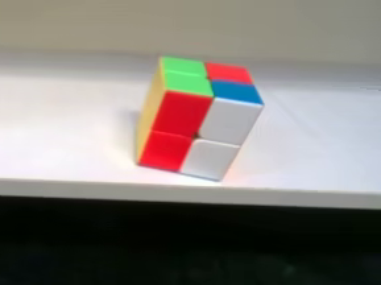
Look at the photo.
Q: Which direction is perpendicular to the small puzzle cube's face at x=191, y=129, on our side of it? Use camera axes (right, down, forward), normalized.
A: [0.12, 0.52, -0.84]
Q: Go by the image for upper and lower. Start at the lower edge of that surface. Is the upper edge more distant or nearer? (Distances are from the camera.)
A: Nearer.
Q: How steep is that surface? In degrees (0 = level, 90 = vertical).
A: 88°.
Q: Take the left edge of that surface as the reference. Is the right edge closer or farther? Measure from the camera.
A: Farther.
